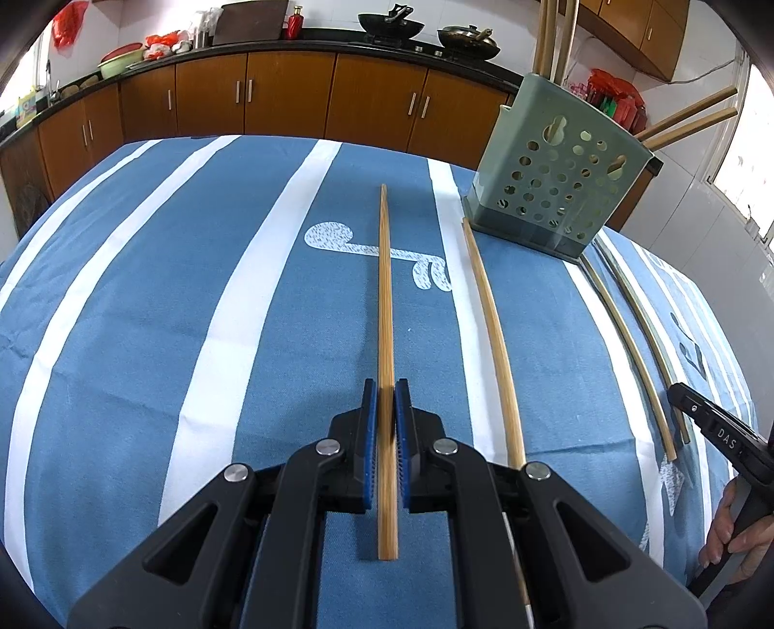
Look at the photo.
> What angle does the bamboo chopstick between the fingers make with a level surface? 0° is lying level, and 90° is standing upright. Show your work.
Ends: lower (388,560); upper (384,184)
Axis, upper to lower (right, down, forward): [0.01, 0.76, -0.65]
Up: [0.21, -0.62, -0.76]
Result: 1°
